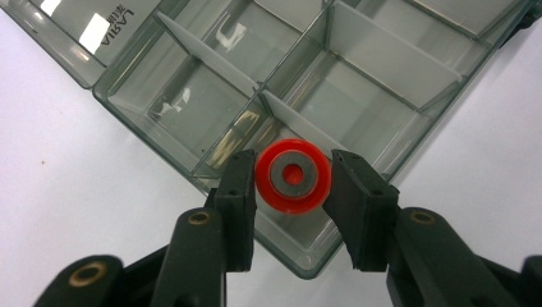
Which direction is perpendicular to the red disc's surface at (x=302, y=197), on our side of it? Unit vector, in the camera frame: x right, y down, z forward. x=-0.06, y=0.10, z=-0.99
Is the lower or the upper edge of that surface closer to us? the upper edge
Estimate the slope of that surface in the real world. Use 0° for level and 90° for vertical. 13°
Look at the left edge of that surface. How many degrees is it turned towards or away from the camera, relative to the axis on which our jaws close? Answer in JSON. {"direction": "away", "degrees": 3}
